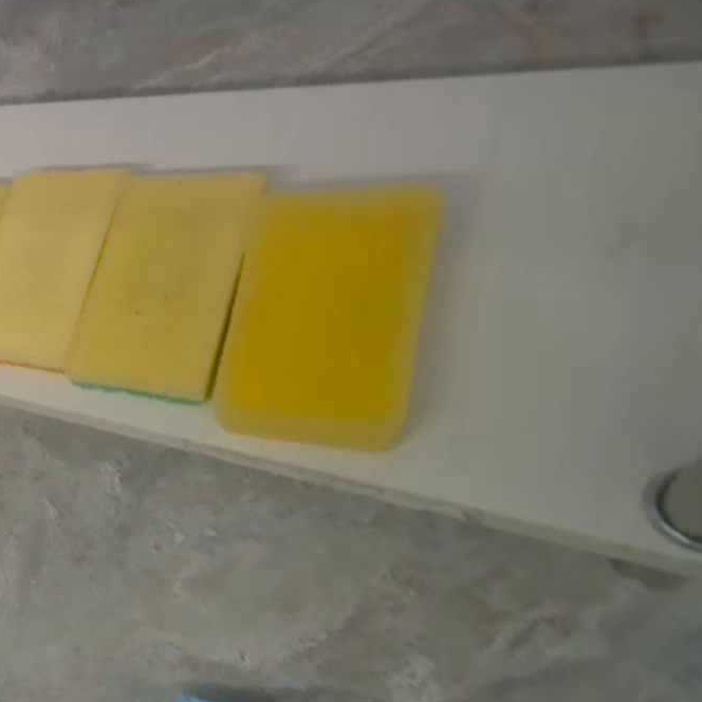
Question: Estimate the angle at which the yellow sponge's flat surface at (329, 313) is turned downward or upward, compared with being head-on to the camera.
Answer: Upward by 28°.

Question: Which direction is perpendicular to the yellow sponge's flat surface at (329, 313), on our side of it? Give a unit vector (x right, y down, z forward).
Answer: x=-0.05, y=-0.44, z=-0.90

